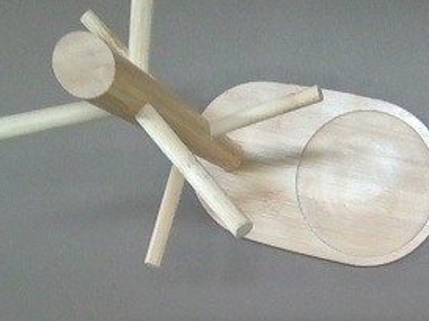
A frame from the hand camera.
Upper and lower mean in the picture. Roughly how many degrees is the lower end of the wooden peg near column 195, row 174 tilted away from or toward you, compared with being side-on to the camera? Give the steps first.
Ends: lower column 245, row 234; upper column 140, row 108
Axis, upper to lower (right, down, forward): (0.55, 0.63, -0.55)
Result: 34 degrees toward me
